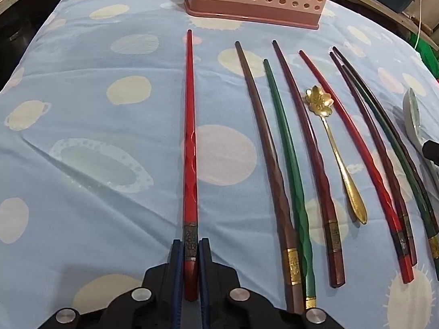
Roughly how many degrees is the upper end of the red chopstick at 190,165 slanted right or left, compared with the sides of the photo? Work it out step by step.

Ends: upper 189,29; lower 191,301
Result: 0°.

